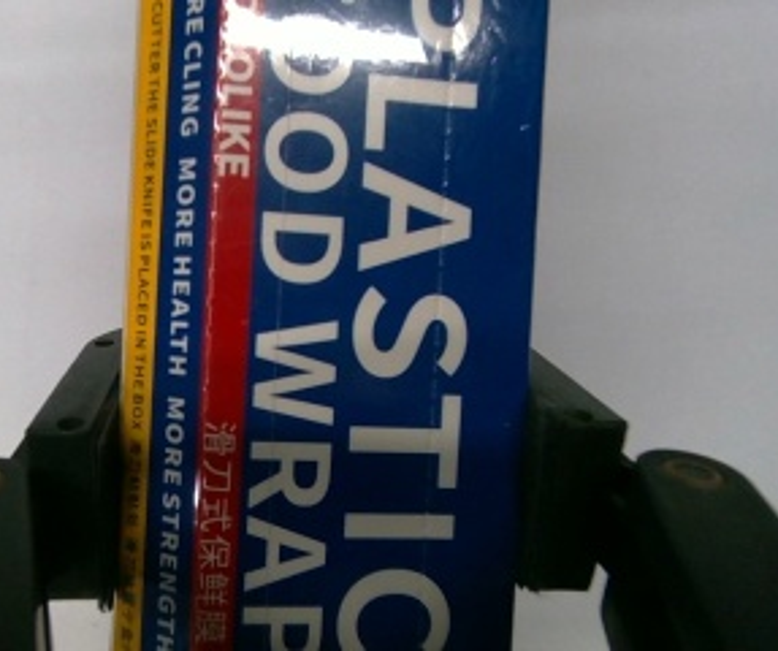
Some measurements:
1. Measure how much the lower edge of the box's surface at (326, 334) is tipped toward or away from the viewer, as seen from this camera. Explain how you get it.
Normal (right, down, forward): x=0.26, y=0.03, z=-0.96
Result: 2 degrees away from the viewer
